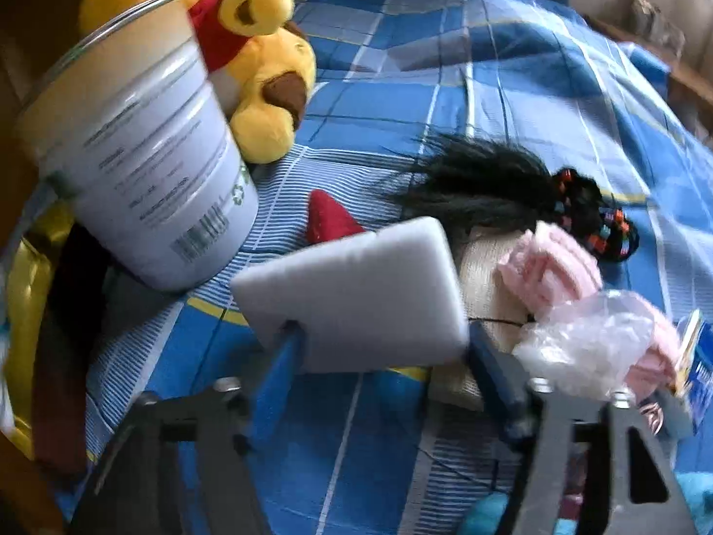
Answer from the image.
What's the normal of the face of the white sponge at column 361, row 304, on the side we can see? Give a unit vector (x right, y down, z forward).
(-0.28, 0.40, -0.87)
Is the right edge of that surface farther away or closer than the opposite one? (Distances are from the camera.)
Closer.
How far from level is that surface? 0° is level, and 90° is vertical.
53°.
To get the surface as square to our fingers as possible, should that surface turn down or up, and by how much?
Turn it 5° up.
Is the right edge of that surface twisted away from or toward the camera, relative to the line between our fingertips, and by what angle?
12° toward.
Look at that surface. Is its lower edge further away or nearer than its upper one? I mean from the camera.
Further away.
